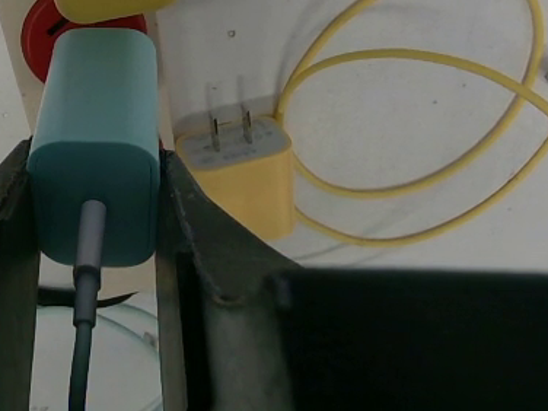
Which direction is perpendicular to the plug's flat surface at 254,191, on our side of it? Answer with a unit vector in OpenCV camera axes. (0.39, 0.58, -0.71)
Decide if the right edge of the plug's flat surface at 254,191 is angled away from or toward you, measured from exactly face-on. away
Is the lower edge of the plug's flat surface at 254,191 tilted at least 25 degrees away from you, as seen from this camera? yes
